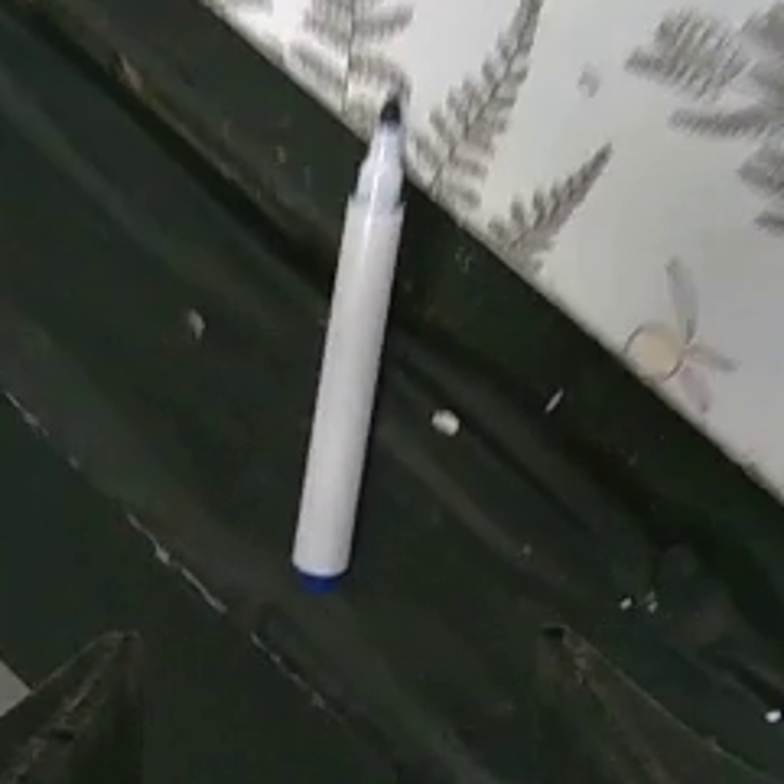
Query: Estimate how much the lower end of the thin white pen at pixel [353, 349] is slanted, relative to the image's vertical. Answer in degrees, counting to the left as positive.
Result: 9
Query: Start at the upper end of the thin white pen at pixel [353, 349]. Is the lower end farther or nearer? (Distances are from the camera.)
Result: farther
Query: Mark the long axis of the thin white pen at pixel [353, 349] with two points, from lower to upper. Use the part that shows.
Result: [314, 590] and [394, 99]
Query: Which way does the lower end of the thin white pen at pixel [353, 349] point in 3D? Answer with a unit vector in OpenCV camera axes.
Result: x=-0.16, y=0.91, z=0.38
